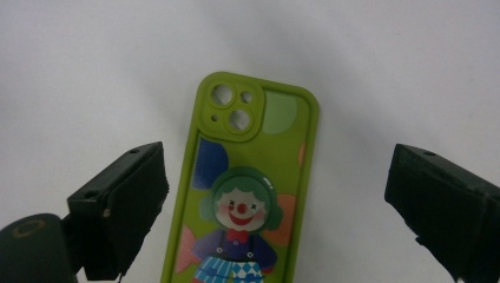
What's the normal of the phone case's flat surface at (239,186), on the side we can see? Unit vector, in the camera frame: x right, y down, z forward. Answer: x=0.08, y=-0.05, z=-1.00
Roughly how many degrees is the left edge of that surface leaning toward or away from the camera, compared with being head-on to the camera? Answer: 2 degrees toward.
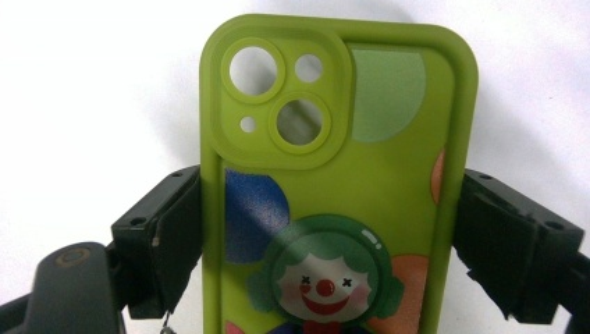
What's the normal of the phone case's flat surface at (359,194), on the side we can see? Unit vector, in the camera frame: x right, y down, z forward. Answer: x=-0.01, y=0.17, z=-0.98
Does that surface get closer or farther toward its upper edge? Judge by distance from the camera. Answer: Closer.
